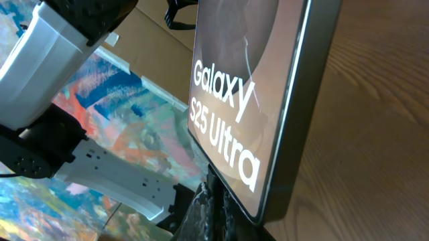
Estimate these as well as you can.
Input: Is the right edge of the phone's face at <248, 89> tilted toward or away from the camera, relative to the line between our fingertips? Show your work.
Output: Normal (right, down, forward): [-0.92, -0.02, -0.40]
Line between the fingertips: [1.00, 0.01, 0.00]
Result: toward the camera
